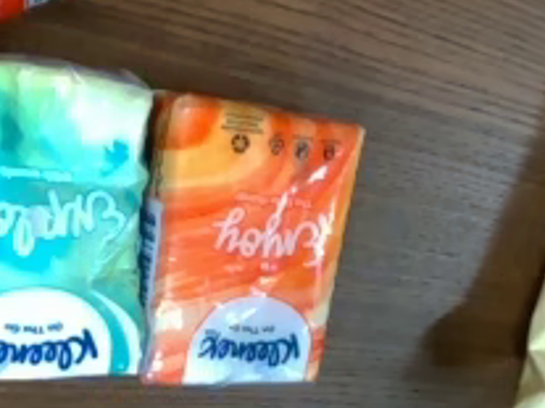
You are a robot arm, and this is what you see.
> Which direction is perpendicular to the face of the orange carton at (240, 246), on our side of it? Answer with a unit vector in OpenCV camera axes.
(0.41, 0.21, -0.89)
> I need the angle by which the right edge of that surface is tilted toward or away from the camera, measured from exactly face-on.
23 degrees away
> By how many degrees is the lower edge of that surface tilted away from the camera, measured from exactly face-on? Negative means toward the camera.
16
